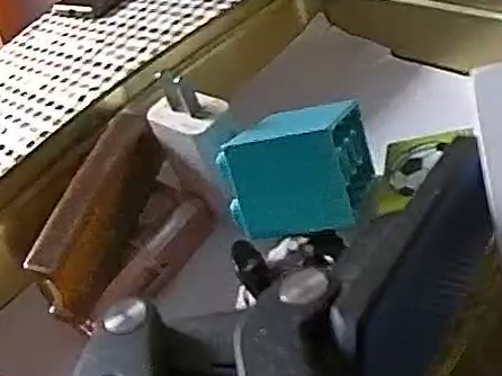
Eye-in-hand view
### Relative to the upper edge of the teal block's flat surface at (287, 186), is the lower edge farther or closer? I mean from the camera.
Farther.

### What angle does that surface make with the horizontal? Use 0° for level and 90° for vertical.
61 deg.

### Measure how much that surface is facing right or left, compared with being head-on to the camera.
Left by 15 deg.

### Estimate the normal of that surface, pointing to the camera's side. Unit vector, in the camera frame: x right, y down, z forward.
x=-0.30, y=0.20, z=-0.93

